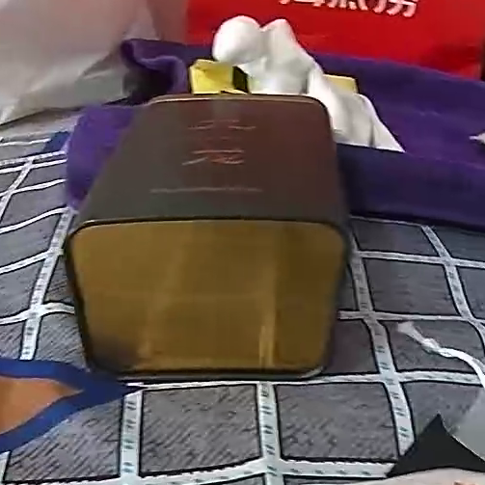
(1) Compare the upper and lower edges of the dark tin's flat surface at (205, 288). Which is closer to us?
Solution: Upper.
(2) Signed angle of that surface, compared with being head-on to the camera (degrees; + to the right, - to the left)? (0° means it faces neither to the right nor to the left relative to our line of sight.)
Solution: -5
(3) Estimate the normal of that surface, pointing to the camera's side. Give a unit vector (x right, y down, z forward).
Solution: (-0.04, 0.54, -0.84)
